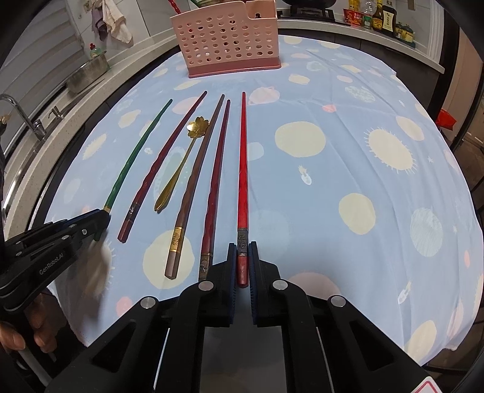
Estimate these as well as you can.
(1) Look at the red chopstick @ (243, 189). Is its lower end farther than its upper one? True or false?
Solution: false
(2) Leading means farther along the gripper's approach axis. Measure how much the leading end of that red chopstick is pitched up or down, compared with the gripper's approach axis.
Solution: 45° up
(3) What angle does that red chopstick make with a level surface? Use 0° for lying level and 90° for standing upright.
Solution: 1°
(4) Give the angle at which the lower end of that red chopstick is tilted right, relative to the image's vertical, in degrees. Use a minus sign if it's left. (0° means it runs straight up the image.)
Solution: 0
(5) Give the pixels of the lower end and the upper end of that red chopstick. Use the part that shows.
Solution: (242, 287) and (243, 92)
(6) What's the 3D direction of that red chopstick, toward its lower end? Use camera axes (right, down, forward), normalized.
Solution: x=-0.01, y=0.85, z=-0.53
